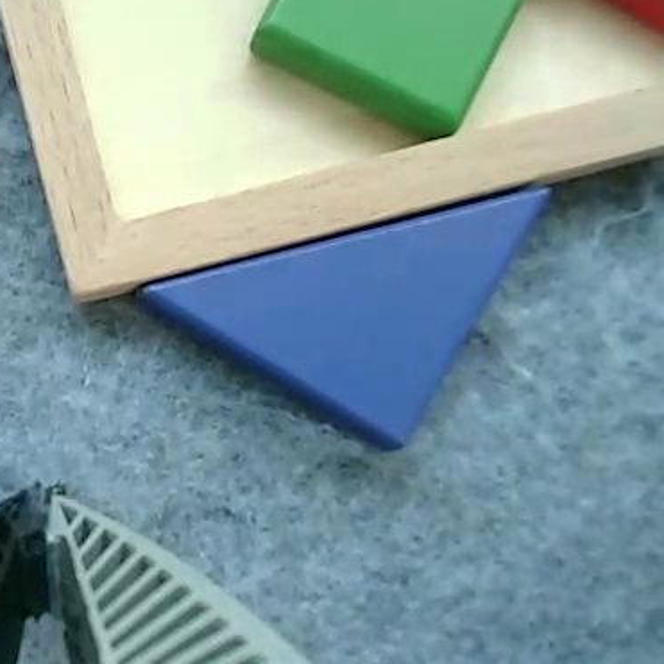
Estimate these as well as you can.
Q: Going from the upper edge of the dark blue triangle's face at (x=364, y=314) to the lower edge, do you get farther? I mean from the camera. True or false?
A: false
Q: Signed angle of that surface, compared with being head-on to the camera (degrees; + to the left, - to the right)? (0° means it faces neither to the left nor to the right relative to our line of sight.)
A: -17
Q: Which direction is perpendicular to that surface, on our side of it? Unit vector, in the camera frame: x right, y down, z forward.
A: x=0.25, y=-0.16, z=-0.95
